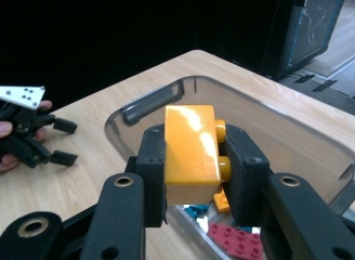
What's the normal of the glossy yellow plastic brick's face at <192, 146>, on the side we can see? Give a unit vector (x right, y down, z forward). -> (-0.02, -0.57, -0.82)
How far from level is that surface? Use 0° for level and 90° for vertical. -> 13°
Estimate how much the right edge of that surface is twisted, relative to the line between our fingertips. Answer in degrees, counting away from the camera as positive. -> -2
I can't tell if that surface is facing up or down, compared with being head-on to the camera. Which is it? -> Up
